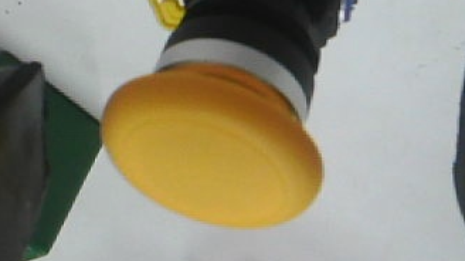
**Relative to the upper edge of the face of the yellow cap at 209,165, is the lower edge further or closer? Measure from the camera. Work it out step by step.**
Normal (right, down, forward): x=-0.24, y=0.80, z=-0.55
Result: further

